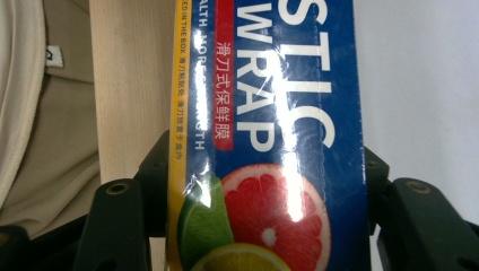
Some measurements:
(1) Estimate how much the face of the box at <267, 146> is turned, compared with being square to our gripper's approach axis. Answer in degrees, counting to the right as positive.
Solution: 1
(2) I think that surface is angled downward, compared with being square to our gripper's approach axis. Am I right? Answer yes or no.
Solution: No
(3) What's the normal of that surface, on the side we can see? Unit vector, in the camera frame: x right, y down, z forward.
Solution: (0.02, -0.15, -0.99)
